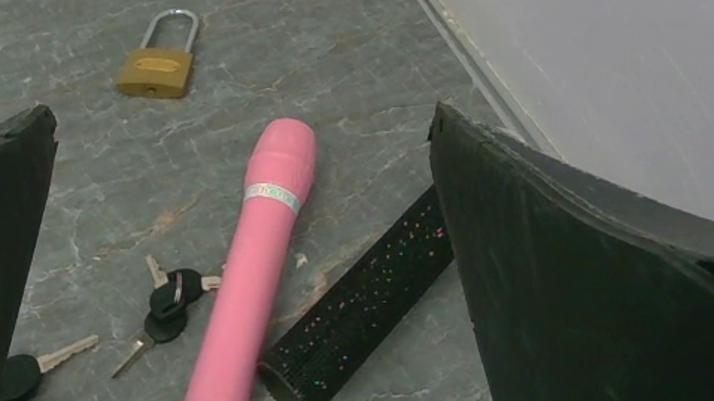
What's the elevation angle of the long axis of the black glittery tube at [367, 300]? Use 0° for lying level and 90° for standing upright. 1 degree
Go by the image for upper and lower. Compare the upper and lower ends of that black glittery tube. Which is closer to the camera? lower
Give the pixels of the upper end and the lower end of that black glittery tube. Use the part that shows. [456, 209] and [274, 395]
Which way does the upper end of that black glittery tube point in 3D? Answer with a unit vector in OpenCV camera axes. x=0.65, y=-0.57, z=0.50
